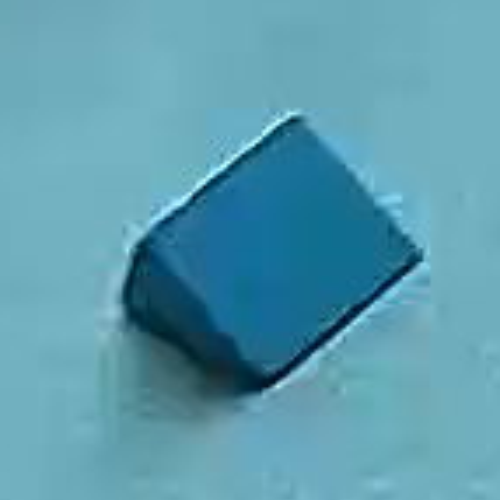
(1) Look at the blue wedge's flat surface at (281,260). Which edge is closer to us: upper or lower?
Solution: Lower
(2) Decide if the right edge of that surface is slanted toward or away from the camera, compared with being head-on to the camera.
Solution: Away
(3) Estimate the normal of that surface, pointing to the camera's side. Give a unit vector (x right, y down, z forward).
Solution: [0.16, -0.34, -0.93]
